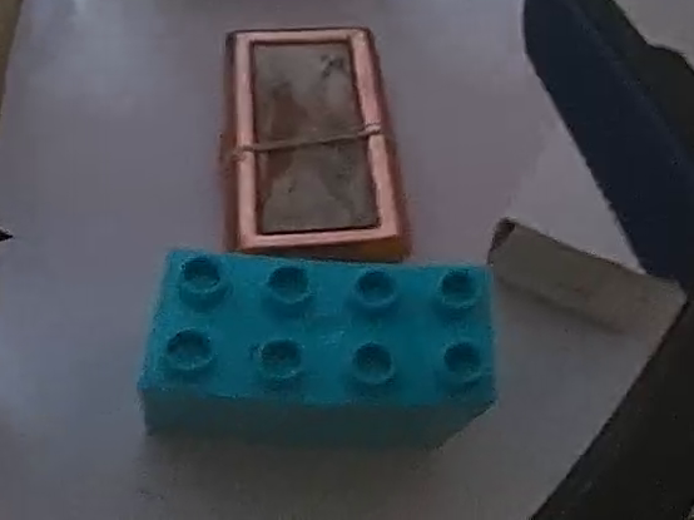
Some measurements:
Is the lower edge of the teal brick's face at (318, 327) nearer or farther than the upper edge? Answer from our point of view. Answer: Nearer.
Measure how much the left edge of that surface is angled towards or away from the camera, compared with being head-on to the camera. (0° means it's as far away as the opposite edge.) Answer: Towards by 7°.
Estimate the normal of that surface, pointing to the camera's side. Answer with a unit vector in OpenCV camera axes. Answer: [0.13, -0.42, -0.90]
